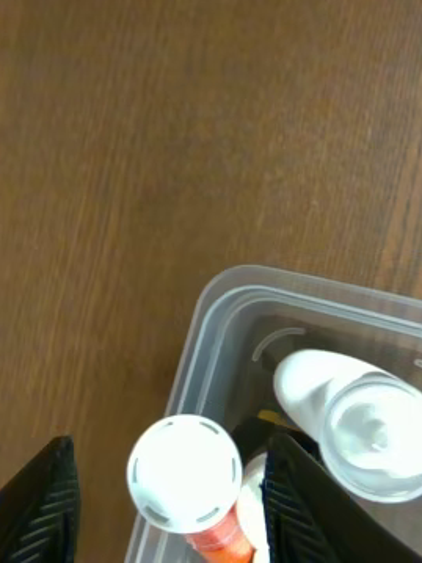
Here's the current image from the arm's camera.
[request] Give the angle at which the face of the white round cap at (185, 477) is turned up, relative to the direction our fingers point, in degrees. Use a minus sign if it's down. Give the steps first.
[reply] Normal (right, down, forward): [-0.08, -0.18, -0.98]
Fingers: [-0.06, -0.44, 0.90]
Result: 36
